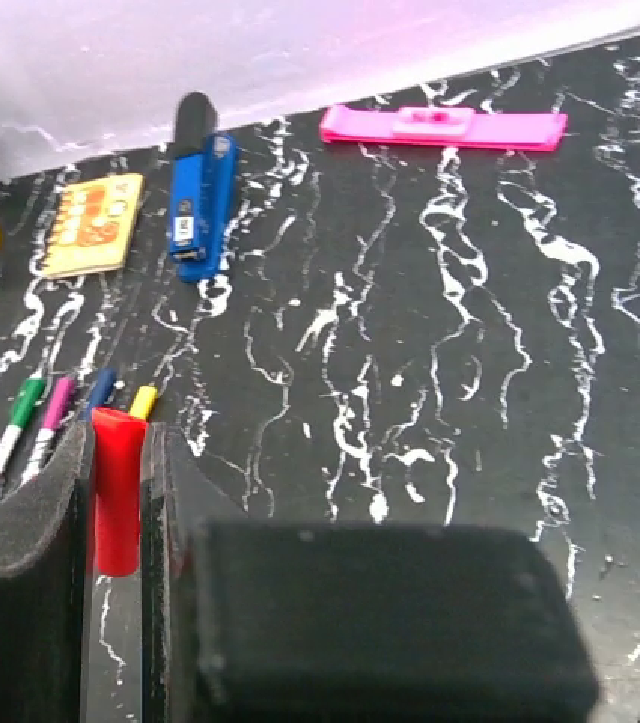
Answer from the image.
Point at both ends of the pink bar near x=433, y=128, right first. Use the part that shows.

x=562, y=133 and x=320, y=124

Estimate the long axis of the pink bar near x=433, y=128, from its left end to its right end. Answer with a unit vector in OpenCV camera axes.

x=0.92, y=0.25, z=-0.31

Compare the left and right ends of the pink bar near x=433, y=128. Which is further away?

the left end

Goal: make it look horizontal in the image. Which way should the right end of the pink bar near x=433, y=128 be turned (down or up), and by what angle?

turn it up by 2°

